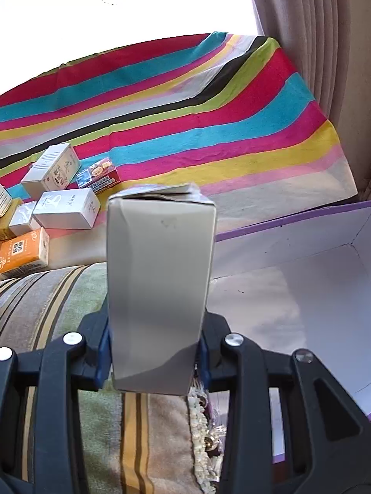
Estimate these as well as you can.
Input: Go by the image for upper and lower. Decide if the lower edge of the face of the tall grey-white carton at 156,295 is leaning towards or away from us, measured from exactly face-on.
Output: away
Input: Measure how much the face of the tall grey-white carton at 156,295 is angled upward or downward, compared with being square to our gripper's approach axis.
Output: up by 3 degrees
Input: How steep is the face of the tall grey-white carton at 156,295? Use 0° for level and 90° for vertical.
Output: 49 degrees
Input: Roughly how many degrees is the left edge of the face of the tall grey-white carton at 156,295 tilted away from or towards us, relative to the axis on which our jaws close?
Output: away by 3 degrees
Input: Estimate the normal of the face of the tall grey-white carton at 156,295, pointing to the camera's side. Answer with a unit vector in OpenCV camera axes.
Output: x=0.07, y=0.27, z=-0.96
